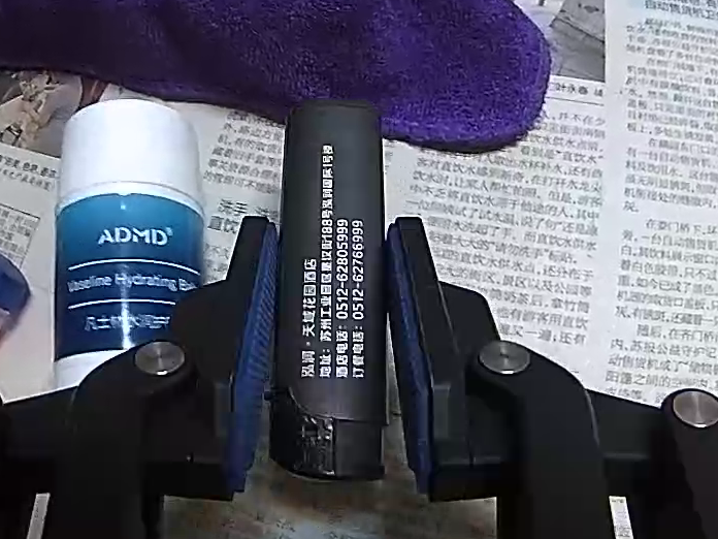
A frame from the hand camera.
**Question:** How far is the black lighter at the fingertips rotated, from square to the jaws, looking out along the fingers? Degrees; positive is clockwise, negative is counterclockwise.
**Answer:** 2

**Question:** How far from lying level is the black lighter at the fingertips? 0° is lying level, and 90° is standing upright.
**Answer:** 8°

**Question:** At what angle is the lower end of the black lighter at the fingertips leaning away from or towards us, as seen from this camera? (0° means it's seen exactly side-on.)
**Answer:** towards by 10°

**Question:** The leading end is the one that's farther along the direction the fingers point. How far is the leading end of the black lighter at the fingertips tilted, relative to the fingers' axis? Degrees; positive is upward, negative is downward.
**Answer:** 47

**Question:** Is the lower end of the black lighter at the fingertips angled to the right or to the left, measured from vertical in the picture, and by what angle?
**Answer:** left by 2°

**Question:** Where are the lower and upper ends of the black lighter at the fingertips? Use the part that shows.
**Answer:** <324, 480> and <337, 101>

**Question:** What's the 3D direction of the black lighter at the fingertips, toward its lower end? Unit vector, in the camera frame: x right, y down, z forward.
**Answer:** x=-0.02, y=0.98, z=-0.19

